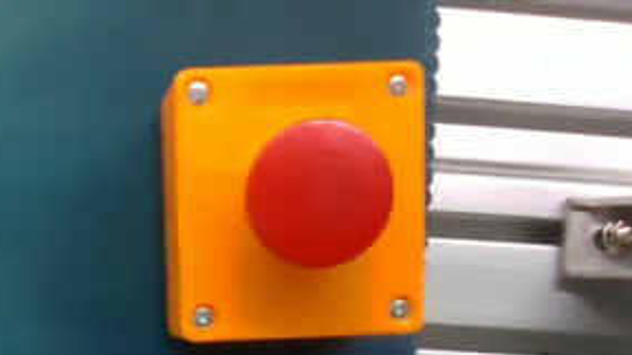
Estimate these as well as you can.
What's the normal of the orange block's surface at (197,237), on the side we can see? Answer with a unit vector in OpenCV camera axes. x=0.25, y=-0.14, z=-0.96
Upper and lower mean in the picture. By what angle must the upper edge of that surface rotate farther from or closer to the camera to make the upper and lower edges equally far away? Turn it 5 degrees closer to the camera
